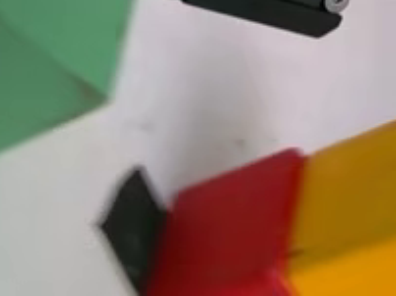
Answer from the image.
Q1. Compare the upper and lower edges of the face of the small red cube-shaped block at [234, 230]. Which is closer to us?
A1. Lower

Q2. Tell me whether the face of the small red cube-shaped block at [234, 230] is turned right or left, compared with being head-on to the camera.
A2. Left

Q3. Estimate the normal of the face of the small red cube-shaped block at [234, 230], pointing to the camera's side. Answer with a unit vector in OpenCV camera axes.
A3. x=-0.63, y=-0.56, z=-0.53

